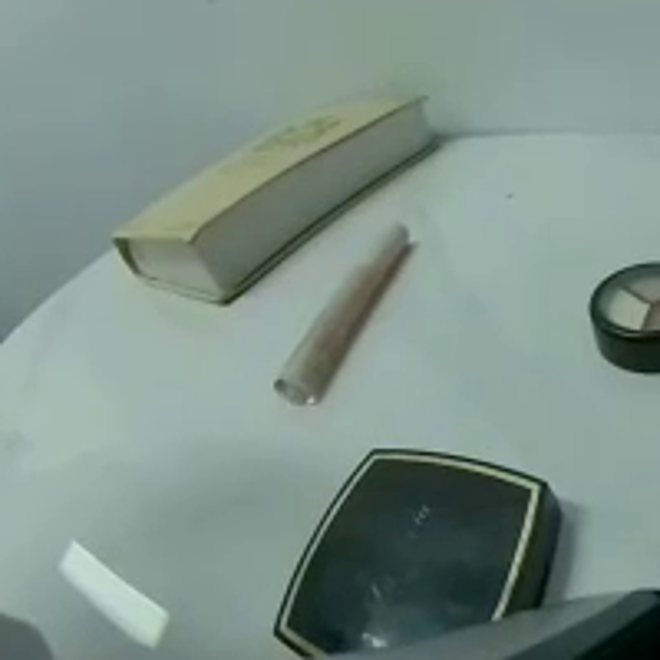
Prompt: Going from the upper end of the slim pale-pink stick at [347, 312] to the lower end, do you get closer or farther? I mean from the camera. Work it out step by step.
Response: Ends: lower [289, 402]; upper [408, 228]
Axis, upper to lower (right, down, forward): [-0.44, 0.65, -0.62]
Result: closer

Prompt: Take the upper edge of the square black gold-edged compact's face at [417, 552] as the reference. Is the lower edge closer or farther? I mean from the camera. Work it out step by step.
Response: Normal (right, down, forward): [-0.45, -0.74, -0.50]
Result: closer

